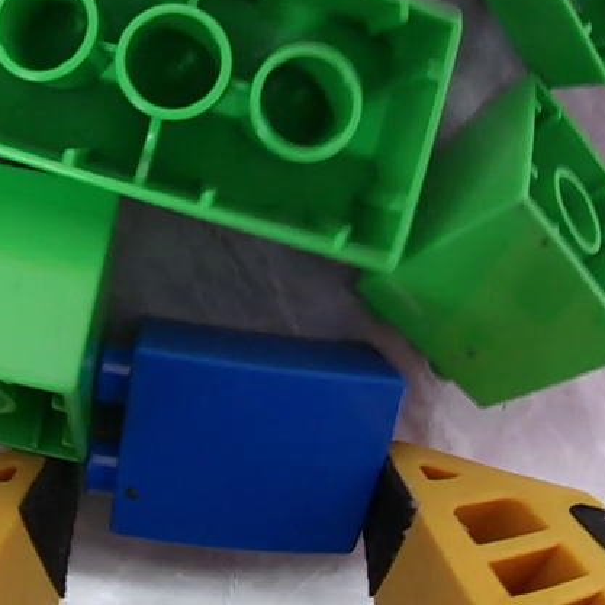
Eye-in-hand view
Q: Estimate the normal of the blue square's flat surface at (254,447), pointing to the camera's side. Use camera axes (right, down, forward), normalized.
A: (0.20, 0.26, -0.94)
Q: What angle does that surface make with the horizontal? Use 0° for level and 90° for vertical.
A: 1 degree
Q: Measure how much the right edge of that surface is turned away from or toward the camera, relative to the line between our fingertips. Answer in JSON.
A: {"direction": "away", "degrees": 4}
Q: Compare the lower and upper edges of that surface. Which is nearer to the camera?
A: the upper edge
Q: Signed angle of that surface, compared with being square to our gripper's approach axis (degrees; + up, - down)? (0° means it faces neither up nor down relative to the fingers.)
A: 24
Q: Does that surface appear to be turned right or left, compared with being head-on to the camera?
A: right
